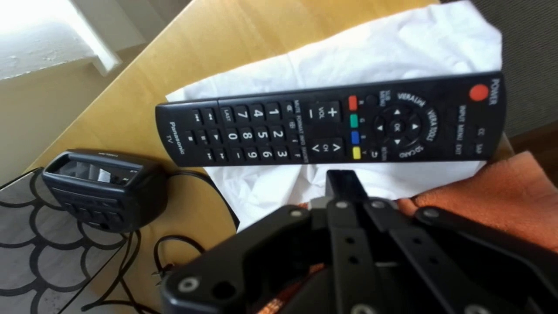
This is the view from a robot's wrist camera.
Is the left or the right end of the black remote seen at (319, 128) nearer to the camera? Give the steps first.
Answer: Ends: right (506, 118); left (157, 137)
Axis, left to right (right, down, forward): (0.94, -0.02, -0.34)
Result: Right
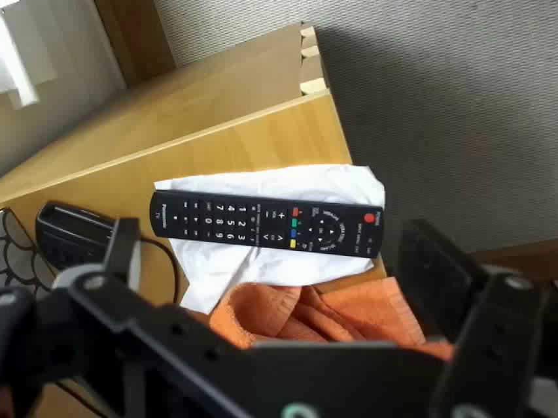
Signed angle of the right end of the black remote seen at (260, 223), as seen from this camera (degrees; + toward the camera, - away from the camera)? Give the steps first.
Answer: Ends: right (382, 237); left (149, 210)
Axis, left to right (right, down, forward): (0.99, 0.10, -0.07)
Result: 6
